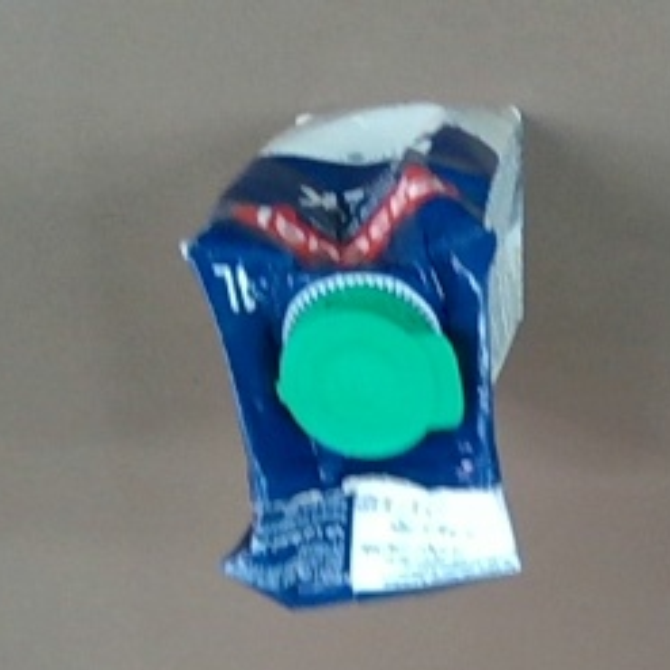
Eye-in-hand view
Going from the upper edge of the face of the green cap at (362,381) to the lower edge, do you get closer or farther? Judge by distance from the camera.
farther

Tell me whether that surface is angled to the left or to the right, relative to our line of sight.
to the left

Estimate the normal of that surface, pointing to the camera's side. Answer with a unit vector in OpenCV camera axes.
(-0.21, 0.37, -0.91)

